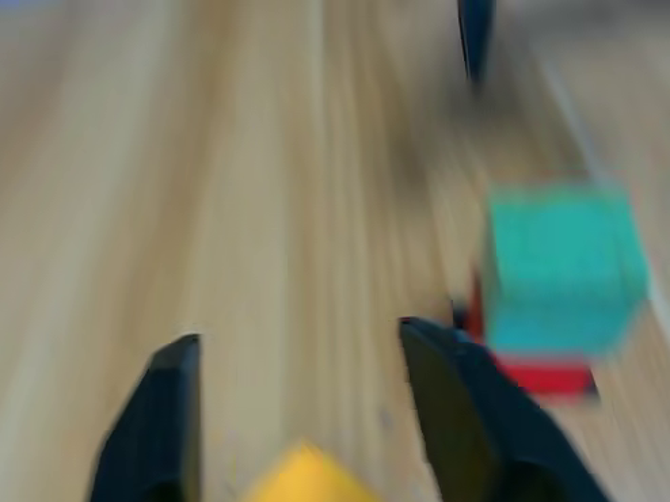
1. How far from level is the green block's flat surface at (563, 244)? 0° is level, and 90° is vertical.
1°
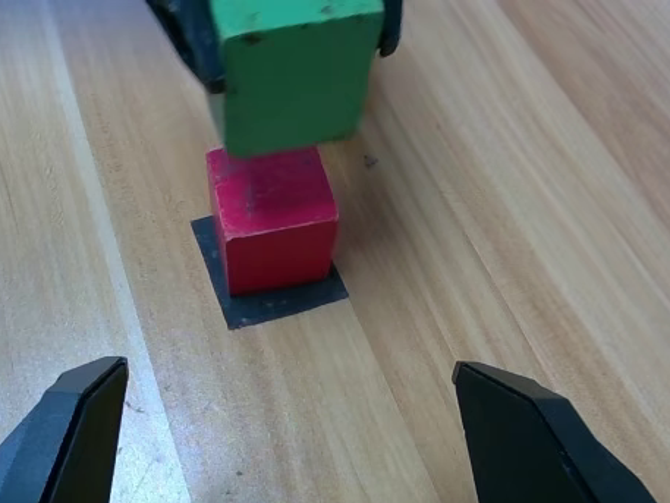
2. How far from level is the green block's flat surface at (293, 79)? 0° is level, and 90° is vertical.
86°
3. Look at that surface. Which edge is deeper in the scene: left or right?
The right edge
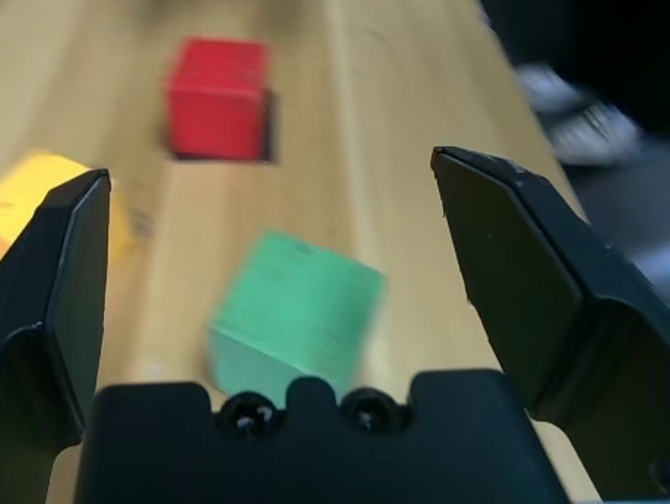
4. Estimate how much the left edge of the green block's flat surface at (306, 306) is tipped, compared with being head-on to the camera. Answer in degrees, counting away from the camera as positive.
-5
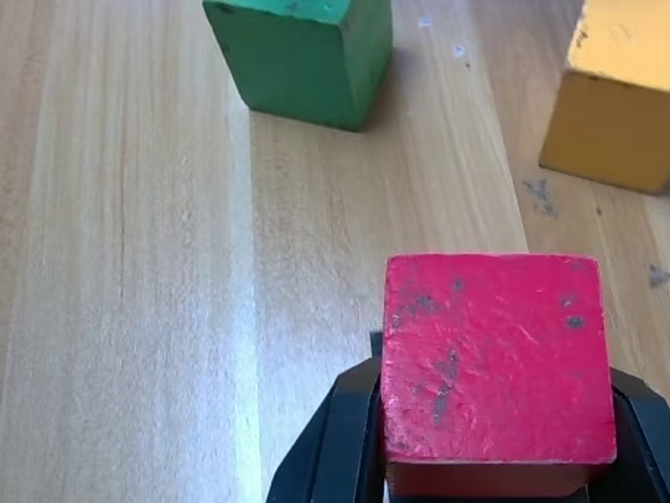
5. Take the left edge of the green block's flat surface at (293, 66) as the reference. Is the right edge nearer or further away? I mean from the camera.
Nearer
